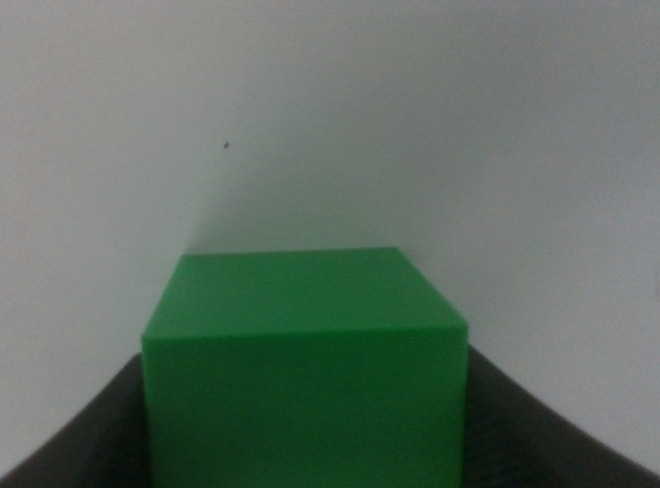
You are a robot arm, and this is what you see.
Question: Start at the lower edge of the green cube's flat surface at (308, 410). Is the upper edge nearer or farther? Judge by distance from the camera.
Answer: nearer

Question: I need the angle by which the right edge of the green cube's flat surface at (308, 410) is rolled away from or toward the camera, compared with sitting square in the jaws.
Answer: 3 degrees away

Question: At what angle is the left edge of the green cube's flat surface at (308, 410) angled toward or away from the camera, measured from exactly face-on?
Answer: 6 degrees toward

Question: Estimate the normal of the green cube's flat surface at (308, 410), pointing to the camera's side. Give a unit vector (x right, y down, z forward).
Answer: x=0.12, y=0.18, z=-0.98

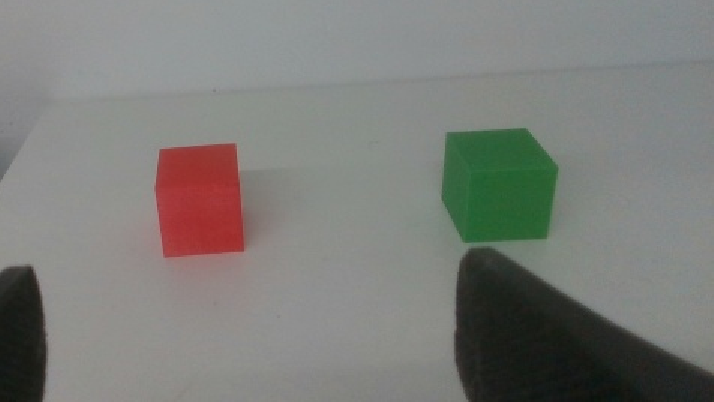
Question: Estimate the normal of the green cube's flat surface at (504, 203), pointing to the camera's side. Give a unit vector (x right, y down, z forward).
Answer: x=0.11, y=0.48, z=-0.87

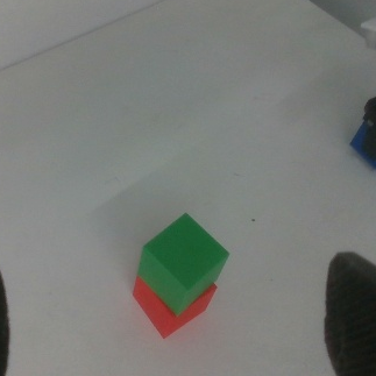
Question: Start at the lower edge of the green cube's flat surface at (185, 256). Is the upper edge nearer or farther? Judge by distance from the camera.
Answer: farther

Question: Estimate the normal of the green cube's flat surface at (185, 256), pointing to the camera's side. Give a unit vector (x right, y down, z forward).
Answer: x=0.16, y=-0.57, z=-0.80

